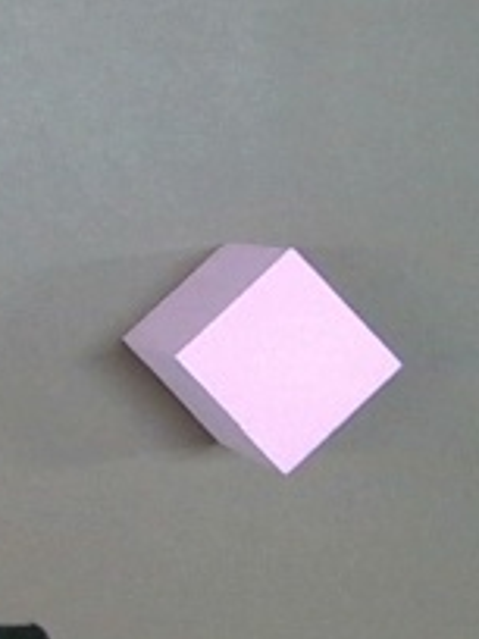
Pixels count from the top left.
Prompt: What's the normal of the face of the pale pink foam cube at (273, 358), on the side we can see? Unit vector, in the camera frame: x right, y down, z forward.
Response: x=0.36, y=0.07, z=-0.93

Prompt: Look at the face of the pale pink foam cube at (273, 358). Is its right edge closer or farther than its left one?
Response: Farther

